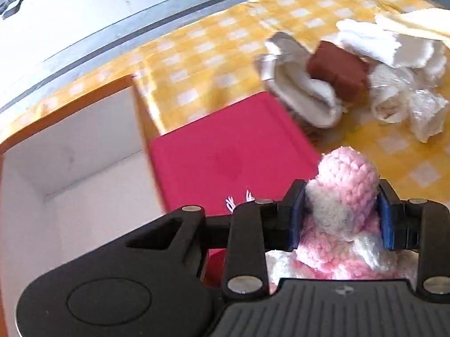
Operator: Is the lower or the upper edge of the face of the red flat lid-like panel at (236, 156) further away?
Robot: upper
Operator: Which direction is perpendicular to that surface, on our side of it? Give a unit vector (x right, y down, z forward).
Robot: (-0.24, -0.55, -0.80)
